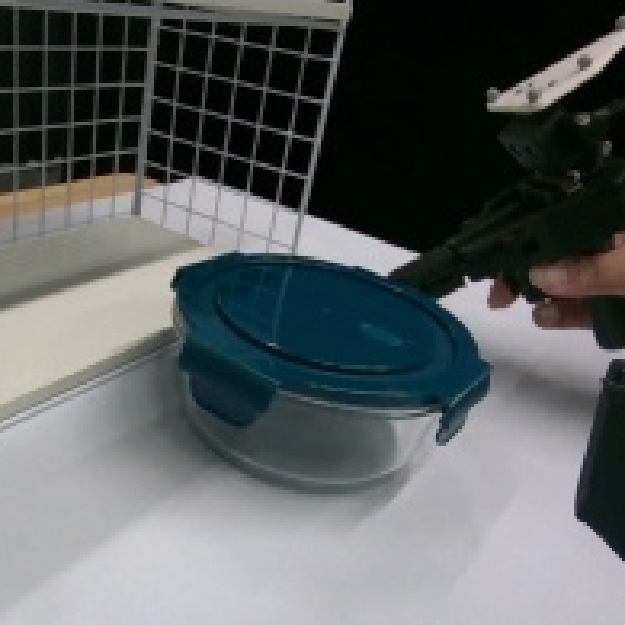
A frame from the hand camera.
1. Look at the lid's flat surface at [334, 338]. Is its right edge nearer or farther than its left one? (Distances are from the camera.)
farther
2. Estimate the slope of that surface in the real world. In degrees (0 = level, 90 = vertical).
3 deg
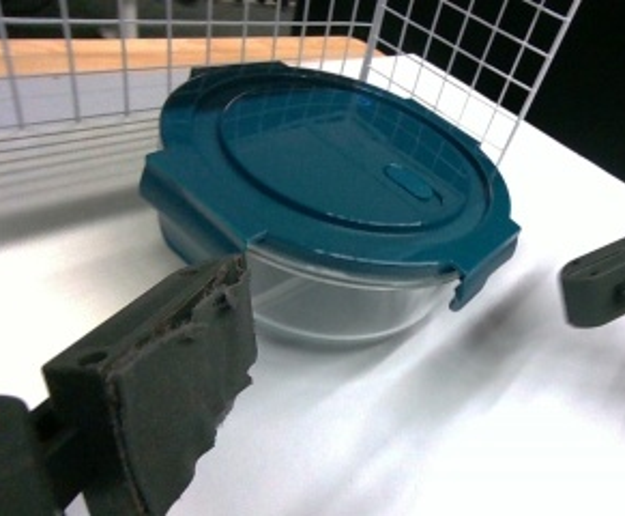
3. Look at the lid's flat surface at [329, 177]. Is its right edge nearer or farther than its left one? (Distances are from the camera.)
farther
